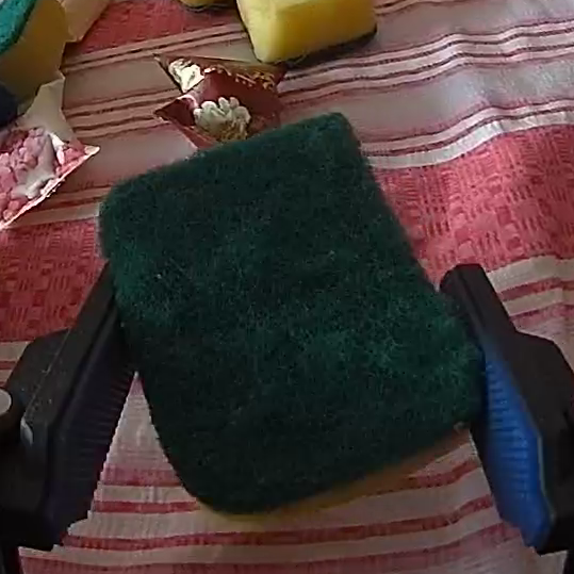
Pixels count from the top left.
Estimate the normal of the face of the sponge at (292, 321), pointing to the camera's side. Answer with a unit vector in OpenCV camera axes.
x=-0.10, y=-0.36, z=-0.93

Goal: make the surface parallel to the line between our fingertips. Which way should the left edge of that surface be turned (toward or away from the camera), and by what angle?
Turn it toward the camera by 6°

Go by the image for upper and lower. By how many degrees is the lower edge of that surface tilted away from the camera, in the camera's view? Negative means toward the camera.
-18

